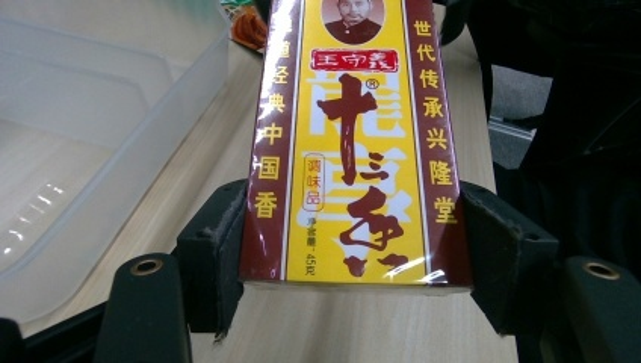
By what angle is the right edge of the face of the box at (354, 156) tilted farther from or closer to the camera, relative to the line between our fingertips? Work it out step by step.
Normal (right, down, forward): [0.00, -0.38, -0.92]
Line between the fingertips: [1.00, 0.00, 0.00]
Result: 0 degrees
